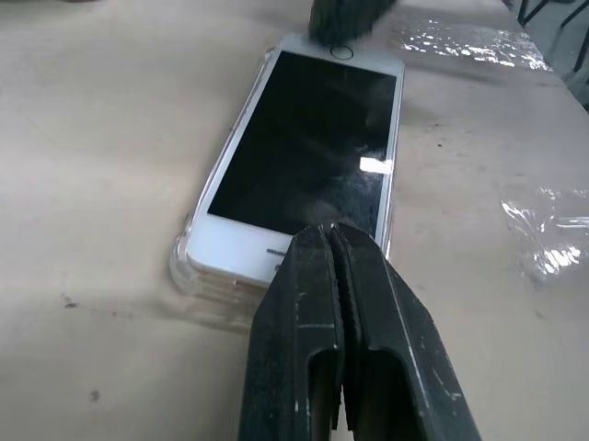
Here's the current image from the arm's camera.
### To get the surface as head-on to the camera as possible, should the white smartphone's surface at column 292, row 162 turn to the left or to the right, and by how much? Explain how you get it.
Normal (right, down, forward): (0.13, -0.55, -0.82)
Result: Turn it to the left by 10°

